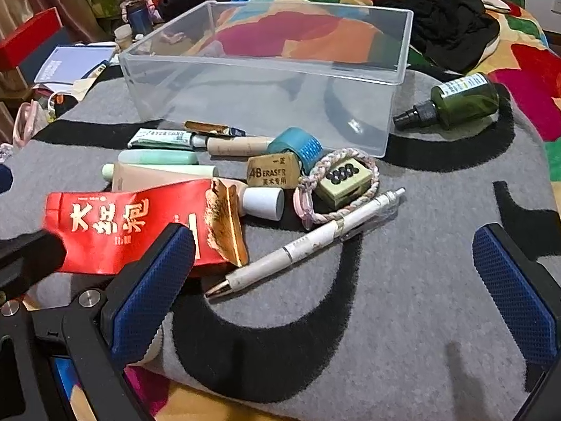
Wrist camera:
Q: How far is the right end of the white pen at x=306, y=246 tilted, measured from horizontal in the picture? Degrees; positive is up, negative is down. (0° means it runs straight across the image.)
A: 28
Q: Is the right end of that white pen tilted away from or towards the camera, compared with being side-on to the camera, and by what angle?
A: away by 17°
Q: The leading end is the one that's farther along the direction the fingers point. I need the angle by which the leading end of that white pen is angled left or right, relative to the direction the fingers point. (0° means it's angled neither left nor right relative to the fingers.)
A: right by 57°
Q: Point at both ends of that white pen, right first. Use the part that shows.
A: x=405, y=190 and x=205, y=296
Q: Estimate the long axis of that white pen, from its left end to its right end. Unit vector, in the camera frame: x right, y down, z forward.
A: (0.88, -0.42, 0.24)
